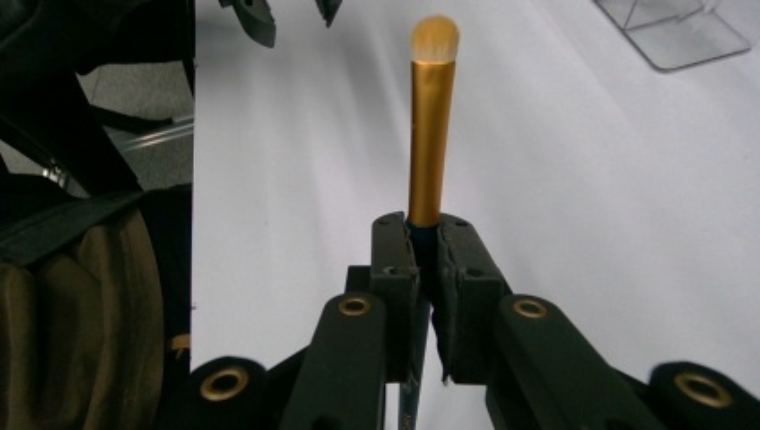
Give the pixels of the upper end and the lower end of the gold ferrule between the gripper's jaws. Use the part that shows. x=435, y=61 and x=423, y=226
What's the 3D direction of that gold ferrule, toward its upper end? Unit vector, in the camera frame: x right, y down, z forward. [-0.01, -0.79, -0.62]
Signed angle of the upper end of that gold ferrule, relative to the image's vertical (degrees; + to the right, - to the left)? 4
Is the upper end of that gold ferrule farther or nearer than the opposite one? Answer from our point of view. nearer
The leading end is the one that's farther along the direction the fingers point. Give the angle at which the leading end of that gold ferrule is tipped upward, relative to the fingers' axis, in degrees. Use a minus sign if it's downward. -69
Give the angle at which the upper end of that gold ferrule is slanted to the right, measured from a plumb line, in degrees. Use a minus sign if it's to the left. 8
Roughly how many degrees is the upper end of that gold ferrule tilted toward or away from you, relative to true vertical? away by 23 degrees
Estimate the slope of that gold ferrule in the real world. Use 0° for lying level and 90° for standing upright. 66 degrees
